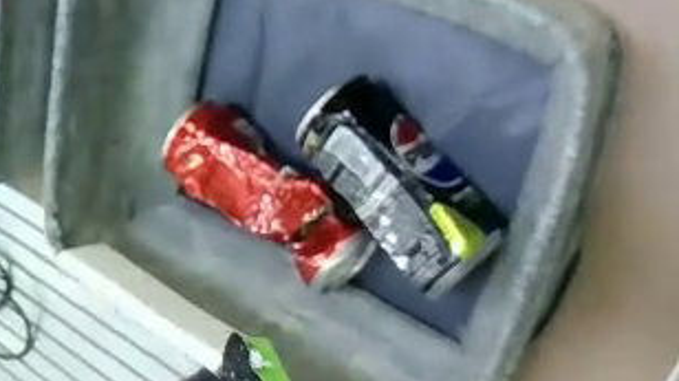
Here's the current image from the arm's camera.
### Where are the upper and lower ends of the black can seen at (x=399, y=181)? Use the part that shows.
(x=323, y=95) and (x=471, y=271)

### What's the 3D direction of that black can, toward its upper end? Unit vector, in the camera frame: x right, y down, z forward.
[-0.63, -0.74, 0.23]

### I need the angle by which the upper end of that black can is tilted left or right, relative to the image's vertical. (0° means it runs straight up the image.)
40° left

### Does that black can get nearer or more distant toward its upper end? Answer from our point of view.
More distant

